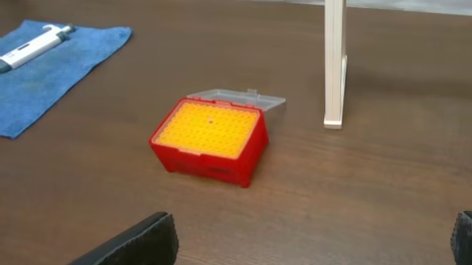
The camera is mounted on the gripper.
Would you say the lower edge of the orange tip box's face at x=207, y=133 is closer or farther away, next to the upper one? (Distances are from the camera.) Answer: Closer.
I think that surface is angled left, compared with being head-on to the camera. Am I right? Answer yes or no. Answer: Yes.
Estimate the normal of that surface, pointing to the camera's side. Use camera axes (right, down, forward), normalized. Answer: (-0.19, -0.68, -0.71)
